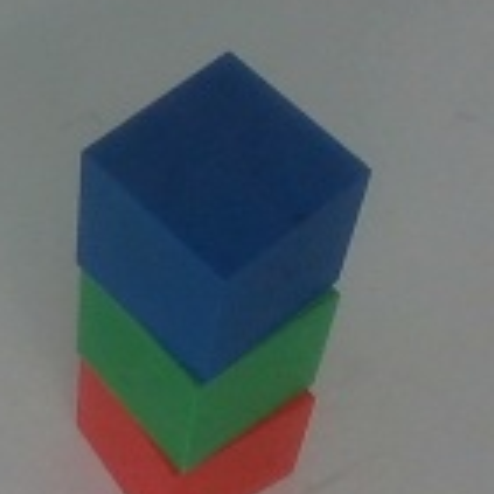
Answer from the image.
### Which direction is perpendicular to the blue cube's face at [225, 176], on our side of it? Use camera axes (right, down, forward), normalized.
(0.08, -0.46, -0.88)

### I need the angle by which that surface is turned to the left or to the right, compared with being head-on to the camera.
4 degrees right

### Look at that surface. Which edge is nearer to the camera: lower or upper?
lower

